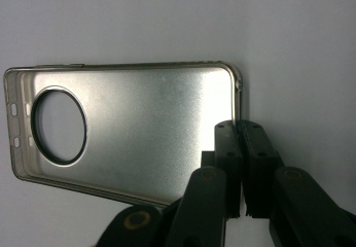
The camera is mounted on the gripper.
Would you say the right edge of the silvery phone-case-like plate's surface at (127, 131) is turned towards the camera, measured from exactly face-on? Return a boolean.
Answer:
True
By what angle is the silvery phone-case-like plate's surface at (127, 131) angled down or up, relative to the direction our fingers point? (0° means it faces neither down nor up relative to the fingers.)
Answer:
Up by 9°.
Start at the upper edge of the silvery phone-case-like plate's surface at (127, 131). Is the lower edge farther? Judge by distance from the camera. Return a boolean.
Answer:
True
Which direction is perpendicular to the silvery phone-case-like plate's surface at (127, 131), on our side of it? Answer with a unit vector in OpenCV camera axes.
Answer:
(-0.51, 0.13, -0.85)
